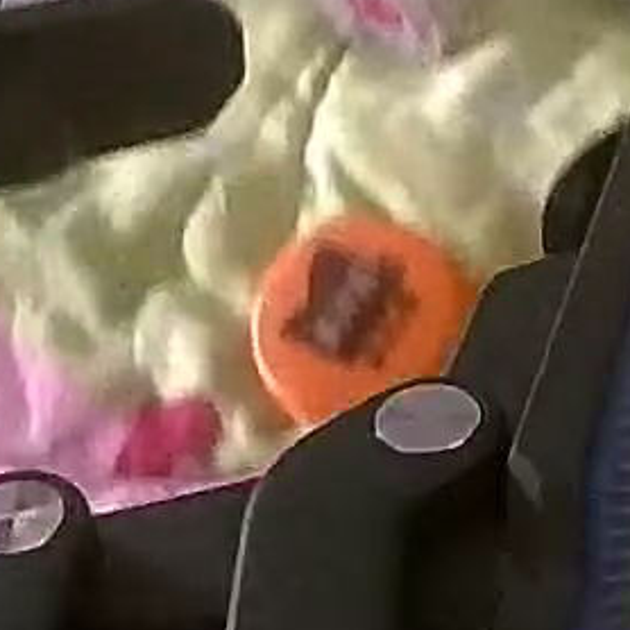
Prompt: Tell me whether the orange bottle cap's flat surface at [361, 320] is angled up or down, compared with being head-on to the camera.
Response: up

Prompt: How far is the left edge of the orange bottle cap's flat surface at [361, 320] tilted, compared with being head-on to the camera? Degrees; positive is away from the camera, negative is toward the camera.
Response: 24

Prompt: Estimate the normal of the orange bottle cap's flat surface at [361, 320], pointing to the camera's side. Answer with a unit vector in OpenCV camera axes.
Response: (-0.39, -0.43, -0.81)

